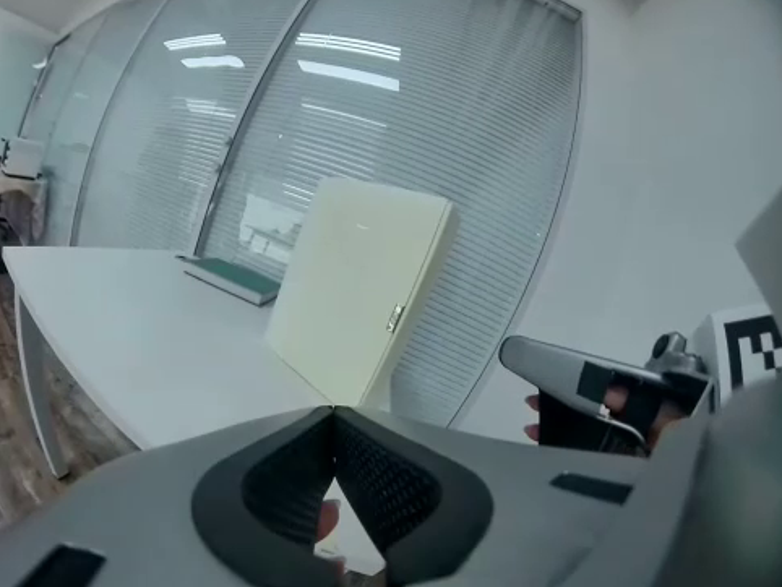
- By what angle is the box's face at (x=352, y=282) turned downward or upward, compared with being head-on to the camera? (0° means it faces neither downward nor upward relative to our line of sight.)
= up by 7°
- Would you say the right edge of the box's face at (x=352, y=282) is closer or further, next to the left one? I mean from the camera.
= closer
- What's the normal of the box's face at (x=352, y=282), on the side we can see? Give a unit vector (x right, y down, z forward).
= (-0.42, -0.06, -0.90)
